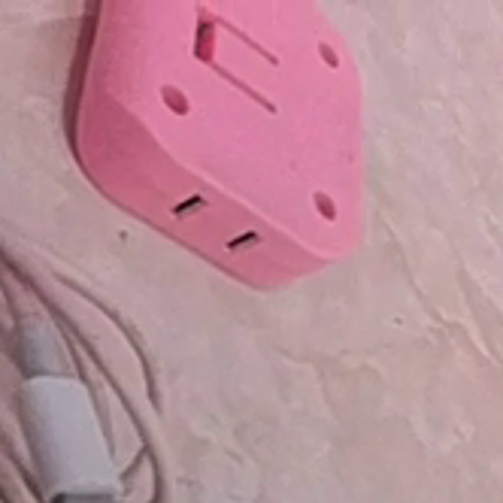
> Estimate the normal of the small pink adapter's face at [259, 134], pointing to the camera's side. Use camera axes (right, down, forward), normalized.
x=0.71, y=-0.36, z=-0.61
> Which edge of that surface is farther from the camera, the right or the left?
The right edge.
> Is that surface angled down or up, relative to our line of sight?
Up.
